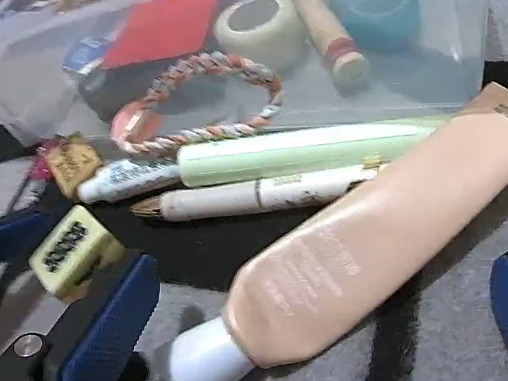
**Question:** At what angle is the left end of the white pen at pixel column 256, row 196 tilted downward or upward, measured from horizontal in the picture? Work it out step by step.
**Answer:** Ends: left column 133, row 213; right column 379, row 177
Result: down by 8 degrees

